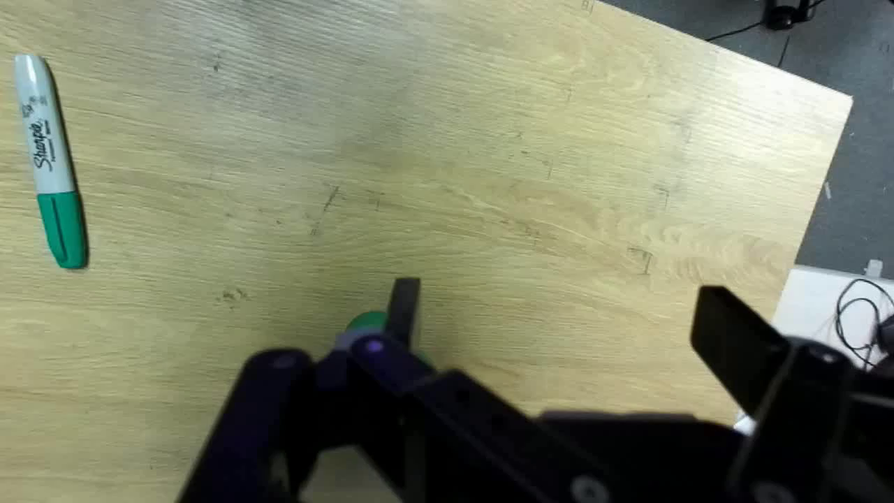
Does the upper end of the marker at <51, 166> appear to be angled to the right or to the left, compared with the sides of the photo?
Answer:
Left.
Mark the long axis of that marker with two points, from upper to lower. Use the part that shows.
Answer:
<27, 54> and <73, 268>
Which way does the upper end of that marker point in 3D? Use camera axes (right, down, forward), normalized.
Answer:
(-0.04, -0.97, -0.22)
